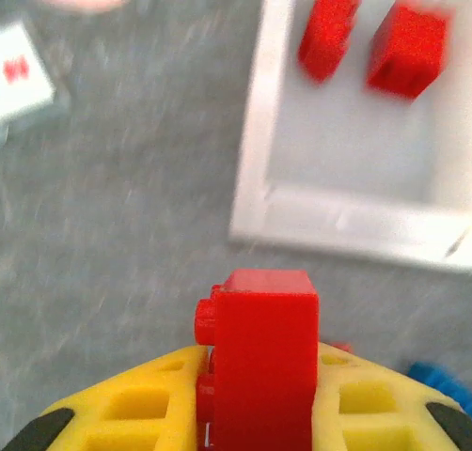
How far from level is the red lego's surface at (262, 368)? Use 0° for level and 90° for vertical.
16 deg

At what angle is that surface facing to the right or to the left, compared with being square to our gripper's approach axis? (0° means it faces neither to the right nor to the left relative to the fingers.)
right by 1 deg

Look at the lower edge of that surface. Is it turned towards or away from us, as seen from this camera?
away

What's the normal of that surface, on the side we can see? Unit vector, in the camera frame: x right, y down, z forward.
[-0.05, 0.07, -1.00]

